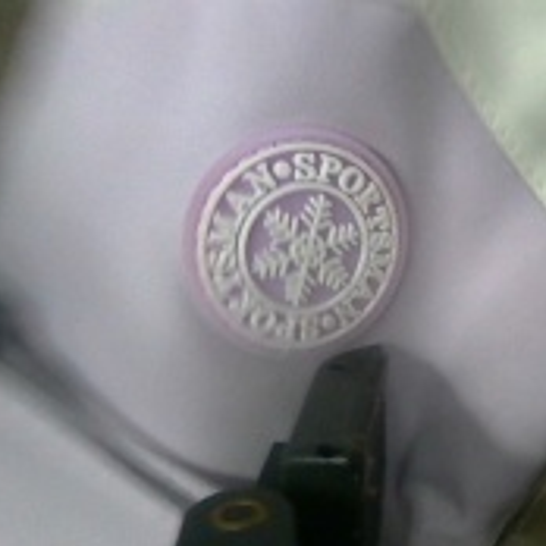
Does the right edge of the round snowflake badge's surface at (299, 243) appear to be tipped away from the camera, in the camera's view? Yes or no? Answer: No
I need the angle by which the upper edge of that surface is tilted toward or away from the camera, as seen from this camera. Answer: Toward the camera by 5°
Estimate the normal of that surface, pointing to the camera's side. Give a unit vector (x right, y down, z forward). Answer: x=-0.21, y=0.13, z=-0.97
